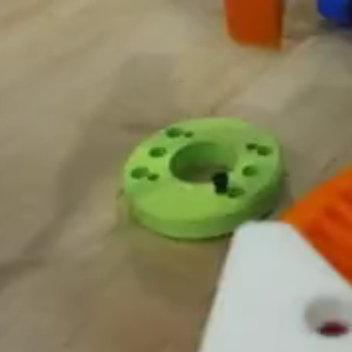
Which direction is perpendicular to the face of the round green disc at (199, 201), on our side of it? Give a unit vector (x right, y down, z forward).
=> [-0.17, -0.75, -0.64]
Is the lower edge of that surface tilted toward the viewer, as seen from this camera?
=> yes
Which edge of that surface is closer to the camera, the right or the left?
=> right
